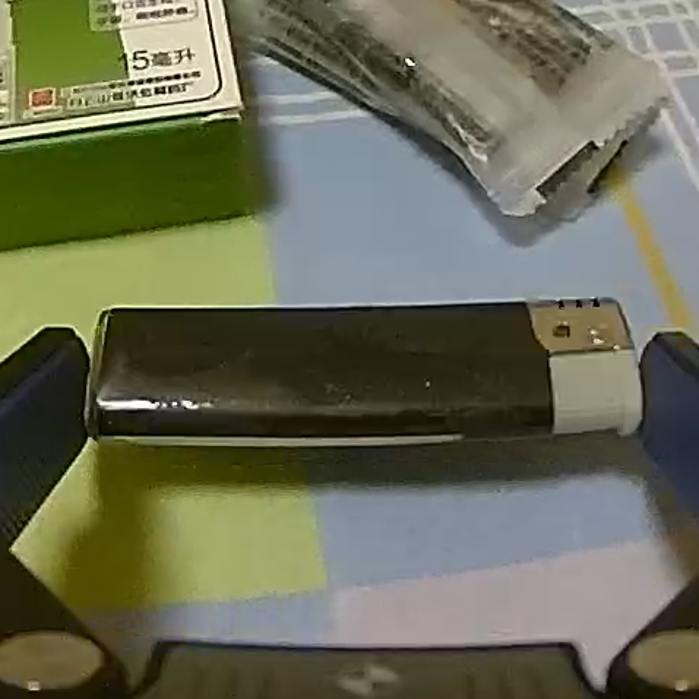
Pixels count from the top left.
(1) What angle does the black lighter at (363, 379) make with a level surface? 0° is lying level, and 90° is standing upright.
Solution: 1°
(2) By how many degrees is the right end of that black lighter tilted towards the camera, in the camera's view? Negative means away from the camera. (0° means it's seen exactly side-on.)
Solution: -2
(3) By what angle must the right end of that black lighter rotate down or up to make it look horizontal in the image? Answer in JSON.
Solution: {"turn": "down", "degrees": 3}
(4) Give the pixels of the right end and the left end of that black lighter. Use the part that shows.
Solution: (640, 360) and (86, 385)
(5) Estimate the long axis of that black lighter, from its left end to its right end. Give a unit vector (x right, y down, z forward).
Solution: [1.00, -0.04, 0.02]
